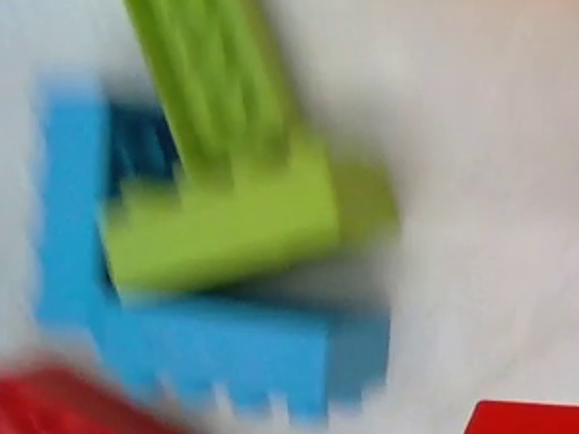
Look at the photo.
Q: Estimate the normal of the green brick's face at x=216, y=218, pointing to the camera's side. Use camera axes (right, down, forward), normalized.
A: (-0.56, -0.03, -0.83)
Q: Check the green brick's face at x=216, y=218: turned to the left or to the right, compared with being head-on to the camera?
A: To the left
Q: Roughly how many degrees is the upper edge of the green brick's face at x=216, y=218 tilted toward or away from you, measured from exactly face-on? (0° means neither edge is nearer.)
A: Away from me by 2 degrees
